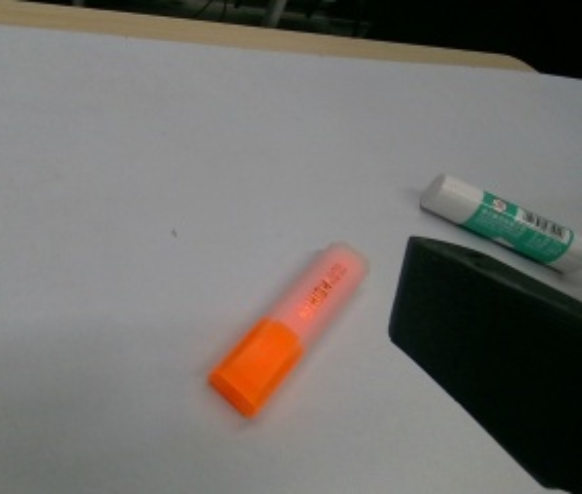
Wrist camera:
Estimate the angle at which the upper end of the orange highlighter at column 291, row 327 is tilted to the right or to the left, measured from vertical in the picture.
40° right.
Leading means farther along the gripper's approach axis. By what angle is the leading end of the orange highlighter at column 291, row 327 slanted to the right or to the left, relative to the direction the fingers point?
44° right.
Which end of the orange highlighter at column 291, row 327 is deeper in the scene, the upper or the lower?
Upper.
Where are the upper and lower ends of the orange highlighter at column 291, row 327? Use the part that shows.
column 355, row 250 and column 229, row 401
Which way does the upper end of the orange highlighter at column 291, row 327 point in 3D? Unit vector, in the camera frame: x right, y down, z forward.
[0.46, -0.47, 0.75]
